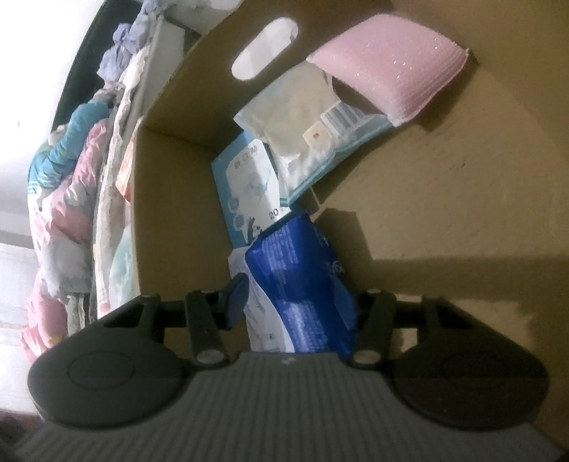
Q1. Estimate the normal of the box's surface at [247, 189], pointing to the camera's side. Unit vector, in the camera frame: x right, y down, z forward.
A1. x=-0.59, y=-0.15, z=-0.79

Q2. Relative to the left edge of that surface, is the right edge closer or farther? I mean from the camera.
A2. Closer.

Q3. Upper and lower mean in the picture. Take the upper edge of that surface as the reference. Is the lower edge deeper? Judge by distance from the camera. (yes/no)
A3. No.

